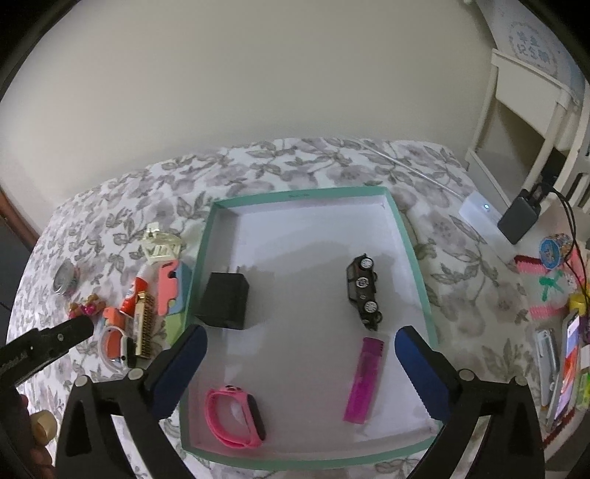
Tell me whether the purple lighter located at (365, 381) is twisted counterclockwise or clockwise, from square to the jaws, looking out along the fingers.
CW
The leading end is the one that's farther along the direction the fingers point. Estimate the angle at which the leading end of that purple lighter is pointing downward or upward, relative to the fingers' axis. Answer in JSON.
{"direction": "up", "degrees": 45}
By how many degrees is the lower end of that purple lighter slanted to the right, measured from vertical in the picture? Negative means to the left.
-14
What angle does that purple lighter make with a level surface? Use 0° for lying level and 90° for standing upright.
0 deg
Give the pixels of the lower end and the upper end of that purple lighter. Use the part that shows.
(353, 423) and (374, 338)
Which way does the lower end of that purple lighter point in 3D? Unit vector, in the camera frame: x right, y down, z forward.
[-0.30, 0.78, -0.56]
